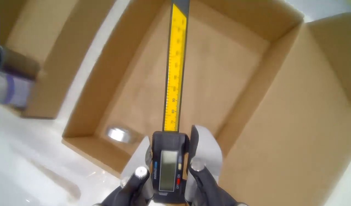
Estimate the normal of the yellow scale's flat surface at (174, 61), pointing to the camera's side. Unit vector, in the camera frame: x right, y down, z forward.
(0.09, -0.09, -0.99)
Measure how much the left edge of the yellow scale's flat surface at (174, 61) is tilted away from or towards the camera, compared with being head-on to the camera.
5° towards the camera
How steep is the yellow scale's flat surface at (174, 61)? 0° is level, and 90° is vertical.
8°
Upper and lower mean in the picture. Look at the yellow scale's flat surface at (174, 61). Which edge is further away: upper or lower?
the upper edge
